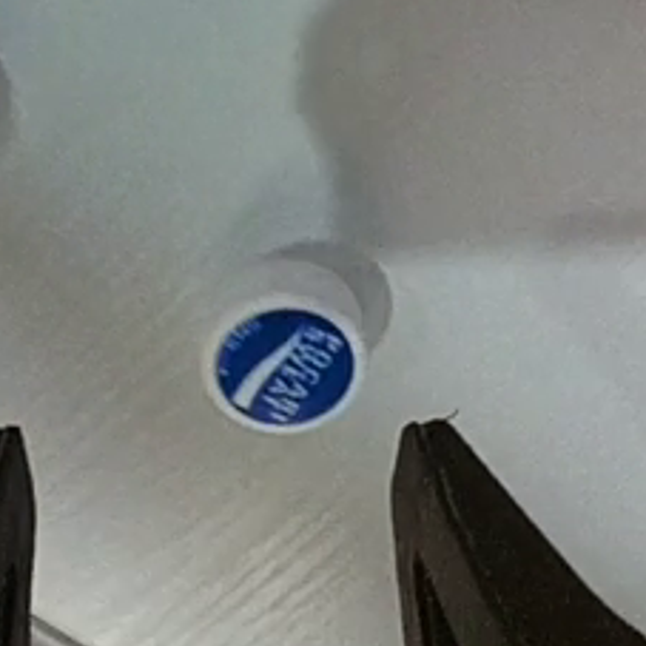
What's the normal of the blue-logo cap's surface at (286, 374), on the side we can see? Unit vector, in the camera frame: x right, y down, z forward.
(0.06, 0.40, -0.92)
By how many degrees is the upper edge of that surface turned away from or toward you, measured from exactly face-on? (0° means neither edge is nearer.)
26° toward.
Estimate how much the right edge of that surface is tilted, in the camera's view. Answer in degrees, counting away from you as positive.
1
